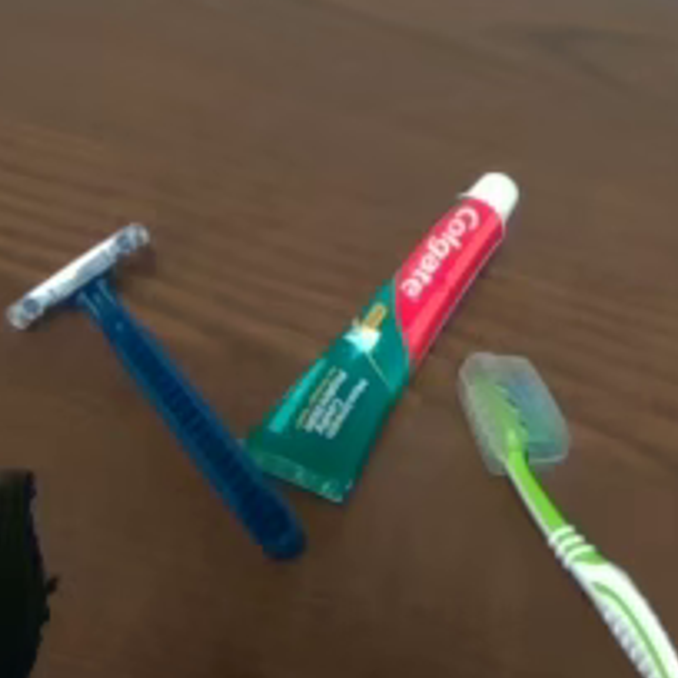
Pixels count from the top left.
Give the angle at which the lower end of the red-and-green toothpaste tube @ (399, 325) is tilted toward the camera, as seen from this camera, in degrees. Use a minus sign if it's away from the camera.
38
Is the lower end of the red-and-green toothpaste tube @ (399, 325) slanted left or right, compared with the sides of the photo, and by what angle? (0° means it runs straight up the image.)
36° left
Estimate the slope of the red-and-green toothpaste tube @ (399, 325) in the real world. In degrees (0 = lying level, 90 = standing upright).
7°
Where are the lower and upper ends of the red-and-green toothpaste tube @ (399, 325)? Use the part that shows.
(283, 484) and (507, 177)
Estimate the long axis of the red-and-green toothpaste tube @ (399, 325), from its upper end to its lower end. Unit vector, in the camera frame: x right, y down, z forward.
[-0.51, 0.65, -0.56]
